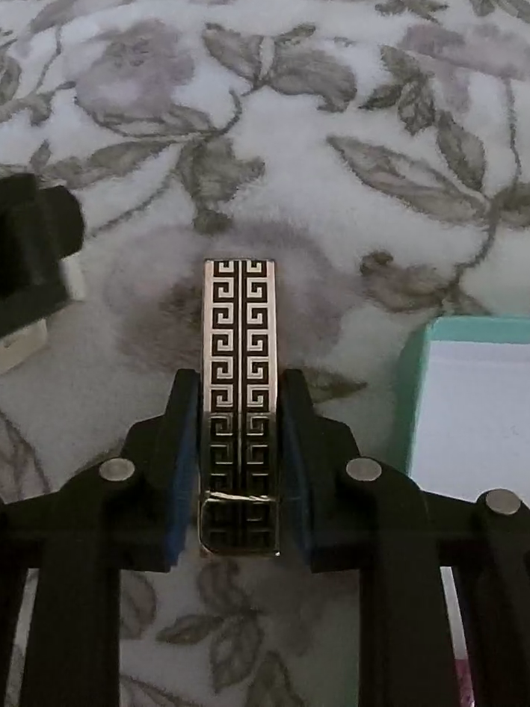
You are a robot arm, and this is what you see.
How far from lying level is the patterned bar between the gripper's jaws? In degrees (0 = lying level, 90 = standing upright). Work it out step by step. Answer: Ends: lower column 237, row 556; upper column 240, row 258
Axis, upper to lower (right, down, forward): (0.01, 0.98, -0.22)
Up: (-0.08, -0.22, -0.97)
Result: 0°
